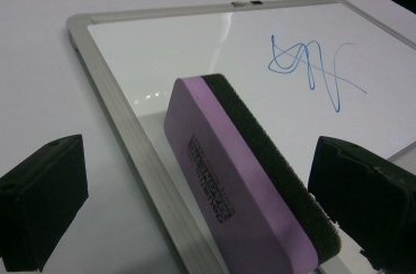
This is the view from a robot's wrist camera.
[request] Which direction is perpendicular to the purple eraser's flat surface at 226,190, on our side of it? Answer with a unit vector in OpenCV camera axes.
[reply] (-0.82, 0.15, -0.55)
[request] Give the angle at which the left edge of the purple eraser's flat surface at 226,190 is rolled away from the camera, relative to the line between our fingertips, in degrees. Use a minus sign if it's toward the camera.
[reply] 62
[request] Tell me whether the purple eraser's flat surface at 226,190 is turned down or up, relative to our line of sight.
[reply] Down.
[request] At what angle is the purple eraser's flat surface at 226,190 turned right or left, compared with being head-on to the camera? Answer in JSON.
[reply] {"direction": "left", "degrees": 54}
